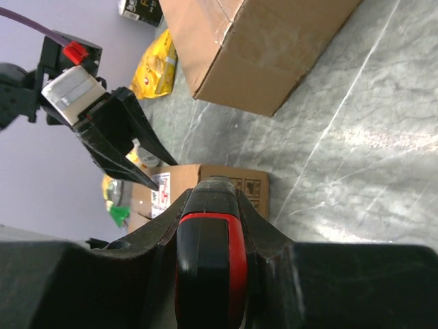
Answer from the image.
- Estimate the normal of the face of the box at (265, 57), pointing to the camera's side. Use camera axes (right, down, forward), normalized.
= [0.27, 0.77, -0.57]
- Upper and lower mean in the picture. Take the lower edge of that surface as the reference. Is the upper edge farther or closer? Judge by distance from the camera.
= Closer
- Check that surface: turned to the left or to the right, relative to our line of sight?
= To the right
